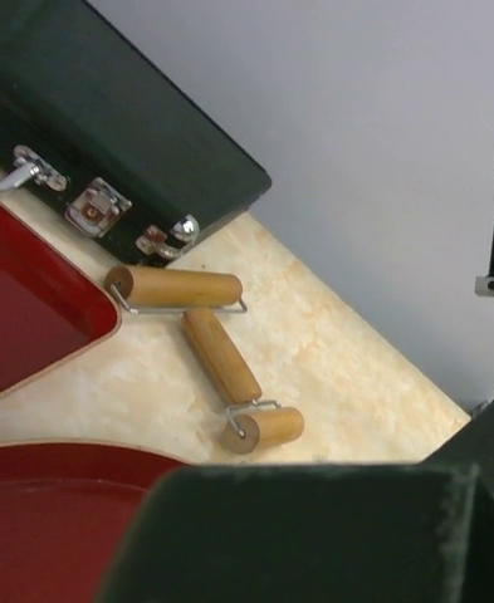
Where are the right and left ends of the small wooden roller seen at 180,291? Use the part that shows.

247,293 and 104,288

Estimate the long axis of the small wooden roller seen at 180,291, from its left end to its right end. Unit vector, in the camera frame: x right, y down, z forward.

[0.71, 0.01, 0.71]

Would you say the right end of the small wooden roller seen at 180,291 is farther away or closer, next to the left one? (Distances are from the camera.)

farther away

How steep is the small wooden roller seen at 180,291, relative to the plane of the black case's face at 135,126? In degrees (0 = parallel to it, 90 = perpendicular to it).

2°

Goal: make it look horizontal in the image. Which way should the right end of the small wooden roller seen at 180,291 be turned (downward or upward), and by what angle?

turn it upward by 2°

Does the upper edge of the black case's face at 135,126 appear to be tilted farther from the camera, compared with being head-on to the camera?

yes

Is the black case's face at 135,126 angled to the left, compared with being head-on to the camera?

no

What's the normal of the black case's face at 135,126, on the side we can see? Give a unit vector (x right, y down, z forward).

[0.59, -0.60, -0.54]

